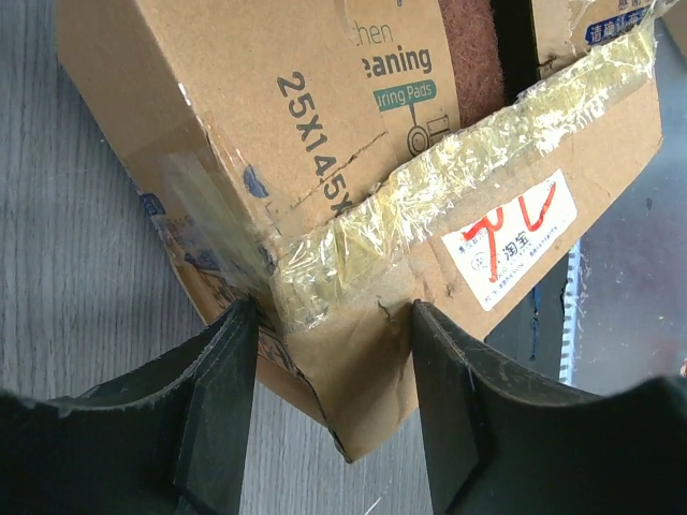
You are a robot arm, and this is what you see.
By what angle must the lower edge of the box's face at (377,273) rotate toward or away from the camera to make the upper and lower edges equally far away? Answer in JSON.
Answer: {"turn": "toward", "degrees": 6}
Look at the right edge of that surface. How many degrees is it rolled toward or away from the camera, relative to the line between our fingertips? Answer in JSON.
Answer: {"direction": "away", "degrees": 35}
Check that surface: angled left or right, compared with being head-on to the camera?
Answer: Right
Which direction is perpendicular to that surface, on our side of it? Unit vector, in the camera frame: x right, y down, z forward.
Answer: x=0.58, y=0.04, z=-0.81
